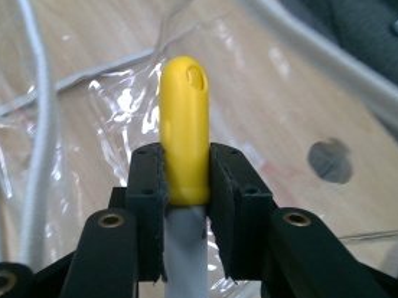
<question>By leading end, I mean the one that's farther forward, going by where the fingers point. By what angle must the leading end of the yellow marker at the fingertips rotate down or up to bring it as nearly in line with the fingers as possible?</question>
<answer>Turn it down by 60°.</answer>
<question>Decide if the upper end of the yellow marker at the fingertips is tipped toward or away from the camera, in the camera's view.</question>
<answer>Away from the camera.</answer>
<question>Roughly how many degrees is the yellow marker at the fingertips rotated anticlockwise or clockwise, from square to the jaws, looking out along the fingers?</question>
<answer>Anticlockwise by 2°.</answer>
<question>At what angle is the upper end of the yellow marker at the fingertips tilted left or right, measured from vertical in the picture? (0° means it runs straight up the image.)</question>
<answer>Left by 2°.</answer>
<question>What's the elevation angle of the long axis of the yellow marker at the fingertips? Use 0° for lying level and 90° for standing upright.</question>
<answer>8°.</answer>
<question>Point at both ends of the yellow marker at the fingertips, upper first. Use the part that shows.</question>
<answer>x=182, y=56 and x=189, y=204</answer>
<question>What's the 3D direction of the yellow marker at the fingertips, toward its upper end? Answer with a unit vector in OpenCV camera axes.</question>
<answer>[-0.05, -0.98, 0.19]</answer>
